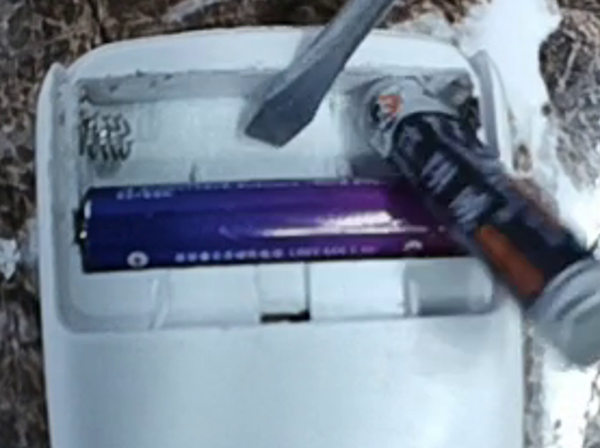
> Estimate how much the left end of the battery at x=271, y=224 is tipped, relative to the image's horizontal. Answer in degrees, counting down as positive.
2
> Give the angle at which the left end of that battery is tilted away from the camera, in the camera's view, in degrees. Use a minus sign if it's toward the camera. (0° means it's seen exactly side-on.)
-3
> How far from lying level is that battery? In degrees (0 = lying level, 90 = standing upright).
7 deg.
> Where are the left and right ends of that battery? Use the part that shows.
x=78, y=232 and x=464, y=220
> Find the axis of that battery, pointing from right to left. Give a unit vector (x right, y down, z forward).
[-1.00, 0.03, -0.09]
